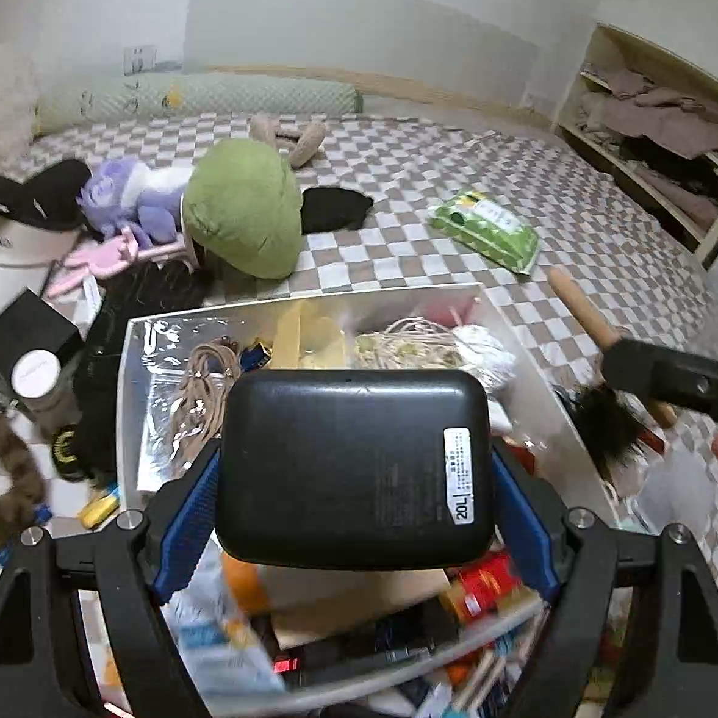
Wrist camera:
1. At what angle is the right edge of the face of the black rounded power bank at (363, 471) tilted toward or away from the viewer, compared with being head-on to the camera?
toward by 2 deg
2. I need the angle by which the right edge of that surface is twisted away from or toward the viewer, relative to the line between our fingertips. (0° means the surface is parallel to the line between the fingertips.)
toward by 5 deg
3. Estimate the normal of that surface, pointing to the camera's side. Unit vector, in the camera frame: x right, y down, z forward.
x=-0.05, y=-0.41, z=-0.91
